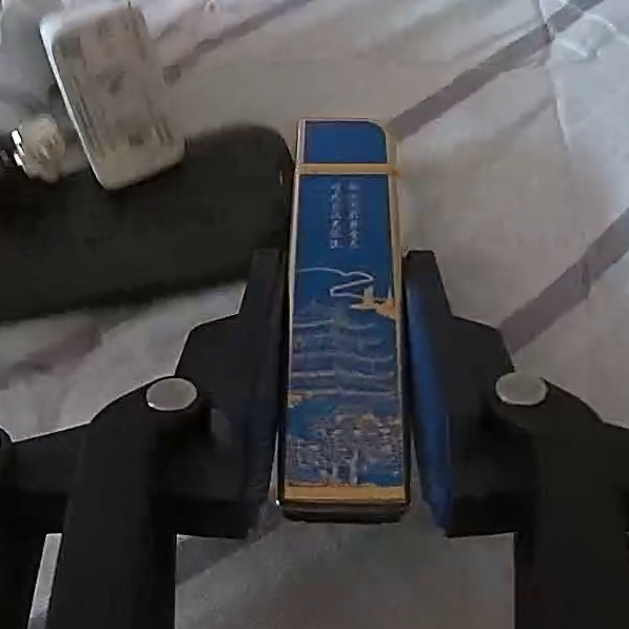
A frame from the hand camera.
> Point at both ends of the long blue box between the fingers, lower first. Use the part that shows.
x=347, y=523 and x=341, y=119
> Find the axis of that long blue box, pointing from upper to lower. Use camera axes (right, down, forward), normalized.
[-0.02, 0.80, -0.60]
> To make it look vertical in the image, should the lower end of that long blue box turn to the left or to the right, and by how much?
Turn it 1 deg to the left
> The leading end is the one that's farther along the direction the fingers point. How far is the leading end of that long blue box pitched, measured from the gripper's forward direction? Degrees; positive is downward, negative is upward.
-20
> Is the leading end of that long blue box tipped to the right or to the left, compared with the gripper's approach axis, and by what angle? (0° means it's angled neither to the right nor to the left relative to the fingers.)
0 deg
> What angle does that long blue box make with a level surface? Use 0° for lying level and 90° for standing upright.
10 deg
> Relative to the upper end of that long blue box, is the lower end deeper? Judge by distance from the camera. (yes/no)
No
